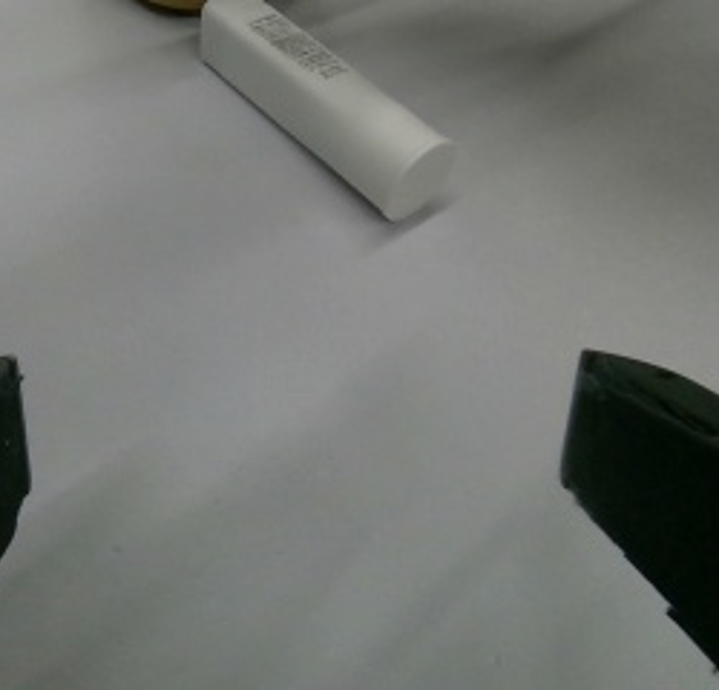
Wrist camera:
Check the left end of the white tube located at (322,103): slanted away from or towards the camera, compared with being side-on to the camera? Away.
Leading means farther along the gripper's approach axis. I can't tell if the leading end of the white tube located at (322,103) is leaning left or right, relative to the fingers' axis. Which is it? Left.
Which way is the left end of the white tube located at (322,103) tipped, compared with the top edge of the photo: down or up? Up.
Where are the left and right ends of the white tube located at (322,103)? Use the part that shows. (201,15) and (439,189)
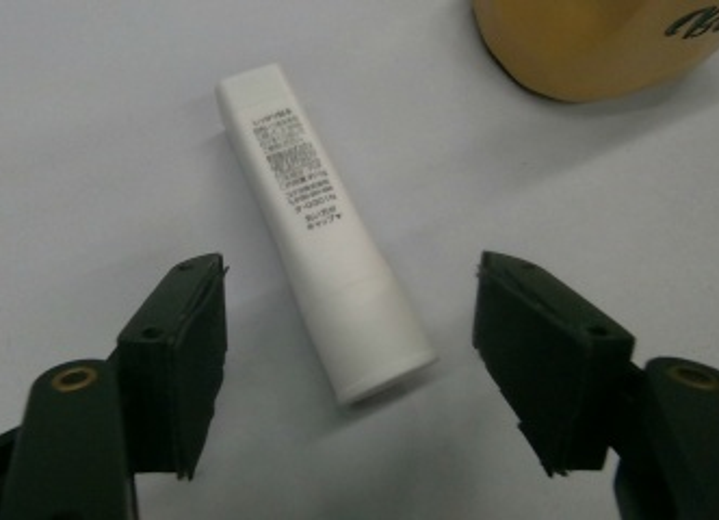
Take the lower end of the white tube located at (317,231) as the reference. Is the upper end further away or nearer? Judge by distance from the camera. Further away.
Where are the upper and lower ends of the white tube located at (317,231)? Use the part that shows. (244,70) and (386,387)
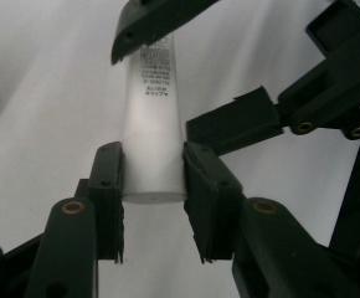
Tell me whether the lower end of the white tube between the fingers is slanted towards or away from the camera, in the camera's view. Towards.
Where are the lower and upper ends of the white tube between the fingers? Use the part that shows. (151,203) and (151,34)
